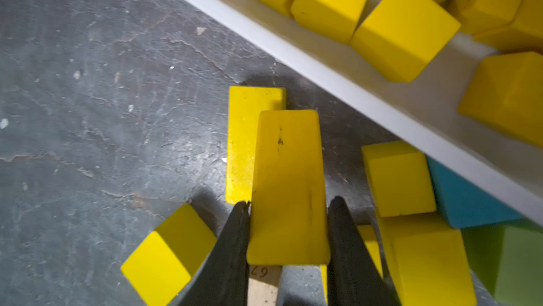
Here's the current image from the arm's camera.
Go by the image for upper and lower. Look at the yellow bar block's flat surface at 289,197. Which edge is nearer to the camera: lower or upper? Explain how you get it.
Normal (right, down, forward): [-0.14, -0.33, -0.93]
Result: the lower edge
